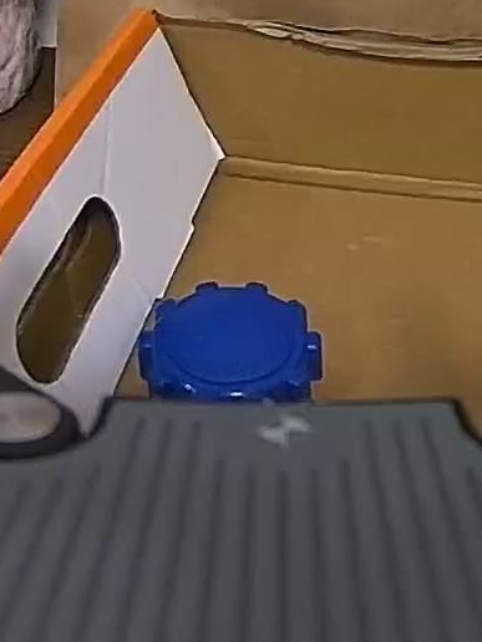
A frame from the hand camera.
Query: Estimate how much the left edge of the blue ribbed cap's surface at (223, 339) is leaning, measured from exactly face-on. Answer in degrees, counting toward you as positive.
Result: -5
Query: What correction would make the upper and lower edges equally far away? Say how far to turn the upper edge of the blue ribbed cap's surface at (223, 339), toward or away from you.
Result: Turn it toward me by 40 degrees.
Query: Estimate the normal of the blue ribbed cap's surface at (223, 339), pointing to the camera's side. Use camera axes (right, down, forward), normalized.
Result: [-0.06, -0.66, -0.75]
